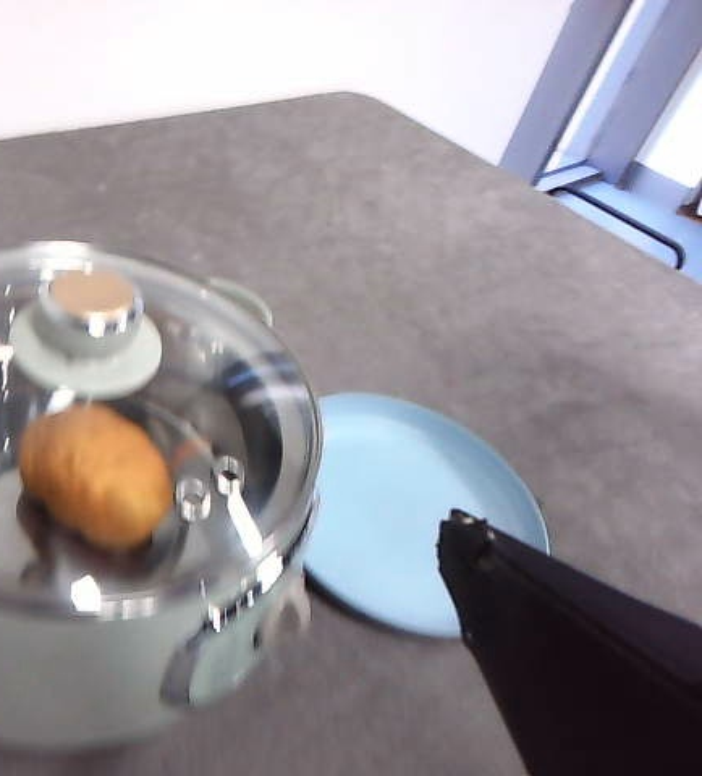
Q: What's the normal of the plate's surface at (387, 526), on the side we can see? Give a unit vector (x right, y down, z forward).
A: x=0.31, y=-0.73, z=-0.61
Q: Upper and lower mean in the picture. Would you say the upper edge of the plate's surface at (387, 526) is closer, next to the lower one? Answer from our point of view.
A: No
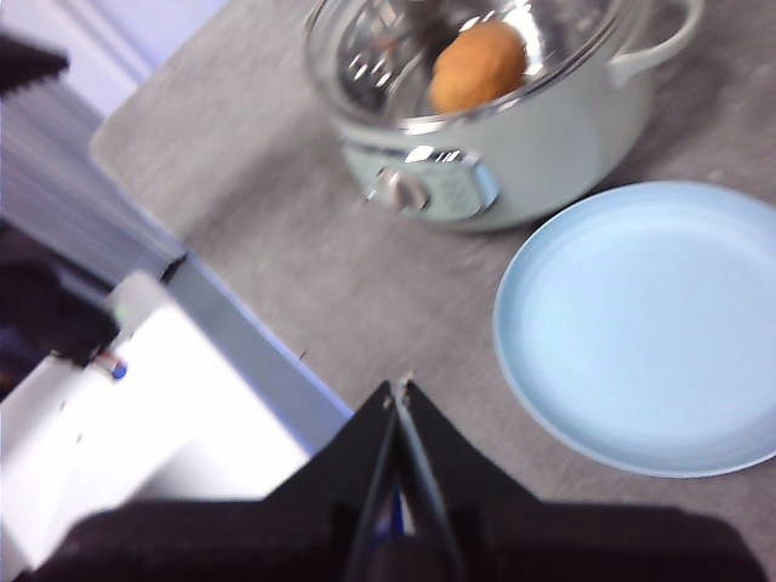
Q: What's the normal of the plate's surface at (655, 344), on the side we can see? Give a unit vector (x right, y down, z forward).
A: x=-0.39, y=-0.44, z=-0.81
